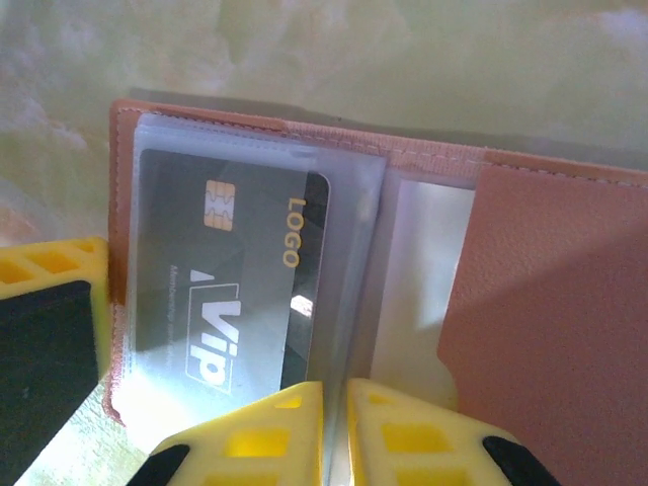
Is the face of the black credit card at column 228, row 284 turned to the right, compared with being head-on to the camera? no
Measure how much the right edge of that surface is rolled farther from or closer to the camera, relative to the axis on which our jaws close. closer by 24°
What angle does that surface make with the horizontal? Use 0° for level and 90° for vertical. 1°
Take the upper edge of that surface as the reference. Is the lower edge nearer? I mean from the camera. no
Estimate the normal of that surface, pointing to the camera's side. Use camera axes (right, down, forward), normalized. (-0.43, 0.15, -0.89)
